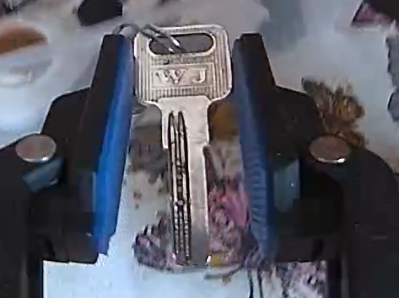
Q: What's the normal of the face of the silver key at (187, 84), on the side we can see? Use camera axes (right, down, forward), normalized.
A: (0.09, -0.04, -0.99)
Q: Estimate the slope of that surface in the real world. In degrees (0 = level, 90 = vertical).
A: 24 degrees
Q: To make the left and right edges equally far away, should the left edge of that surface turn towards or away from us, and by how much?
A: Turn it away from us by 4 degrees
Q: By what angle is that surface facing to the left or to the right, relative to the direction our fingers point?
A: To the right by 4 degrees
